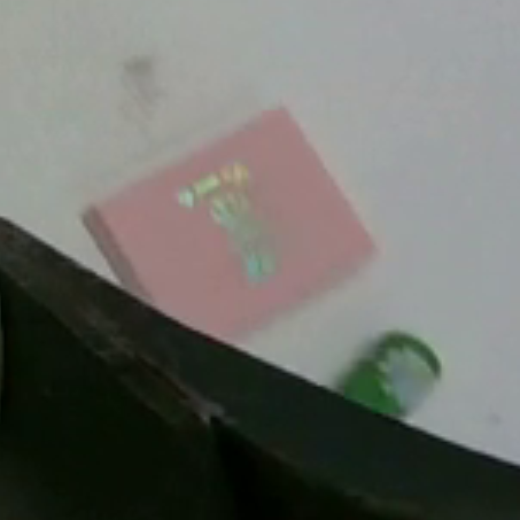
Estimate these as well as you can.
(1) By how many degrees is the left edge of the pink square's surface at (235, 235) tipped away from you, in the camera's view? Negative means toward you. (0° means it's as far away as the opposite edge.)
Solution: -31
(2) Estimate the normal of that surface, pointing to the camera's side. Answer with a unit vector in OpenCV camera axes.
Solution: x=0.51, y=-0.21, z=-0.83
